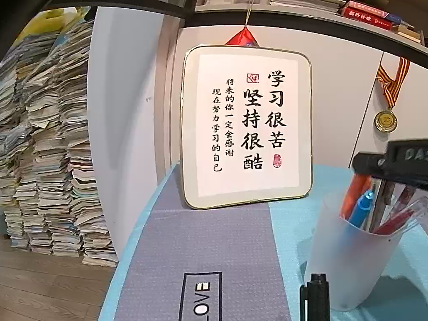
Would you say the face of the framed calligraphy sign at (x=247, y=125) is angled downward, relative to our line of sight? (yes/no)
No
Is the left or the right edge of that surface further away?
The right edge
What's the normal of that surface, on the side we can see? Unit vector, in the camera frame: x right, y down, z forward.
x=0.14, y=-0.08, z=-0.99
